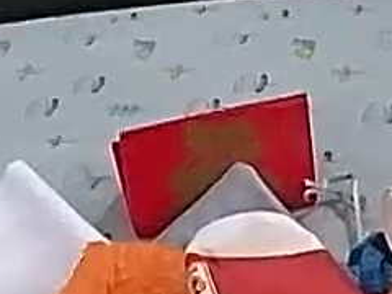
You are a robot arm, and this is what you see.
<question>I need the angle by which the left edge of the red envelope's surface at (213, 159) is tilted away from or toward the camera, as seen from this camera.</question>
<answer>2 degrees toward</answer>
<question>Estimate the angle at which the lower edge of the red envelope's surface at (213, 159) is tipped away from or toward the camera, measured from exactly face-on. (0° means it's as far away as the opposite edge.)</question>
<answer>12 degrees away</answer>
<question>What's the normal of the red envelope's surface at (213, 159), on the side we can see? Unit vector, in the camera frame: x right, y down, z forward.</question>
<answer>[0.01, 0.20, -0.98]</answer>
